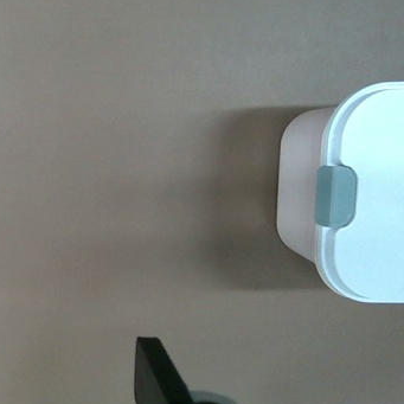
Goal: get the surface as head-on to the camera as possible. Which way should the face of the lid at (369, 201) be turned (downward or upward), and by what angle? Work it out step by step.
Normal (right, down, forward): [0.40, 0.16, -0.90]
Result: turn it 12 deg up
